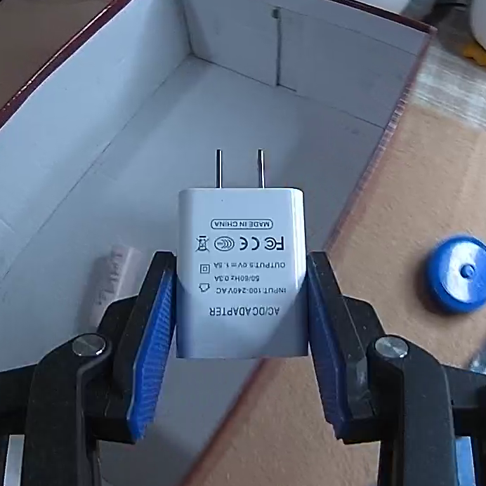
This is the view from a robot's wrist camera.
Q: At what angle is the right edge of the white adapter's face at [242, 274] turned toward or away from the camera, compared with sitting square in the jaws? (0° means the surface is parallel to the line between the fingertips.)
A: 1° away from the camera
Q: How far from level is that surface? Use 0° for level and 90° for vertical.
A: 16°
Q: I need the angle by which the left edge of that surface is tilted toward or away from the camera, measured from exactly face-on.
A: 2° toward the camera
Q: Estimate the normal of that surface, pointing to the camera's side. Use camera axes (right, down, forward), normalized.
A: [0.03, -0.12, -0.99]
